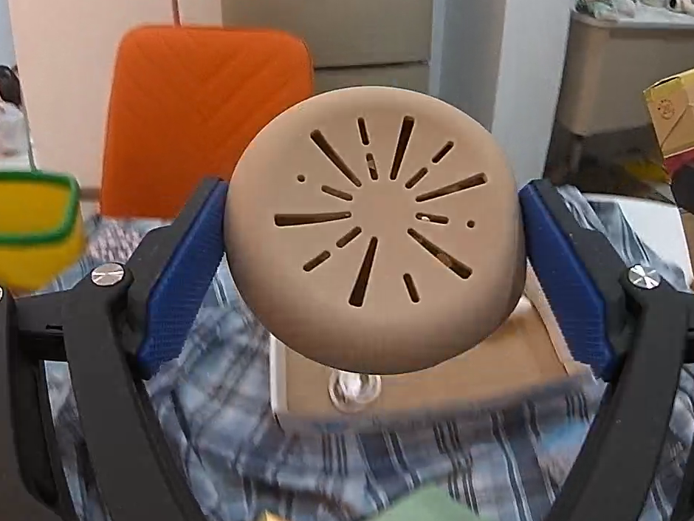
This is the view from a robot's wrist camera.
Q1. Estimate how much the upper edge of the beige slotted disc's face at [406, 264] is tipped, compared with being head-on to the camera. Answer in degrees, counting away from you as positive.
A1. 16

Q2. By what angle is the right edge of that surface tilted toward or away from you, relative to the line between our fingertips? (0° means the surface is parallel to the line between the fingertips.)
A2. 4 deg away from me.

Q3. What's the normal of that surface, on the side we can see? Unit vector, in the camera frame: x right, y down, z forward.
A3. x=0.03, y=-0.28, z=-0.96

